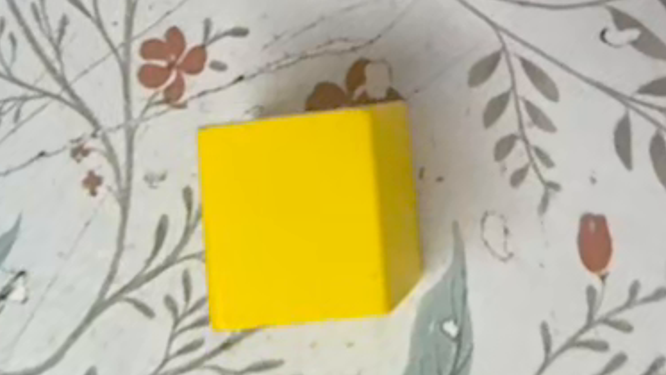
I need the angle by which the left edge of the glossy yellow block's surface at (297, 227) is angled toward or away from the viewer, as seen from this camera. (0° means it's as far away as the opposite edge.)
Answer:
15 degrees away
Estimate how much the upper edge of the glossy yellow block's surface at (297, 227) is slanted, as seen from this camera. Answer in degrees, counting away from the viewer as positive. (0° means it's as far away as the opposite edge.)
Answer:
-6
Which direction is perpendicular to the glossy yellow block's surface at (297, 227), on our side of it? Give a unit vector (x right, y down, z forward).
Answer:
(-0.23, 0.07, -0.97)
